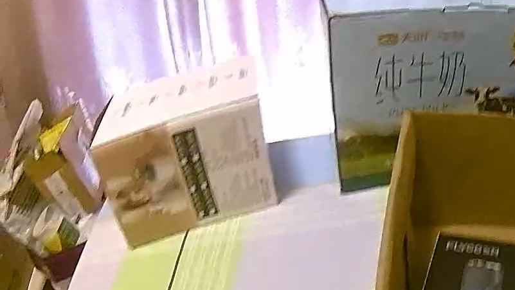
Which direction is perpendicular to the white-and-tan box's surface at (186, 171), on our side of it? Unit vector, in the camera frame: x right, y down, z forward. x=0.08, y=0.48, z=-0.87
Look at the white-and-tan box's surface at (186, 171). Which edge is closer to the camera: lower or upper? the upper edge
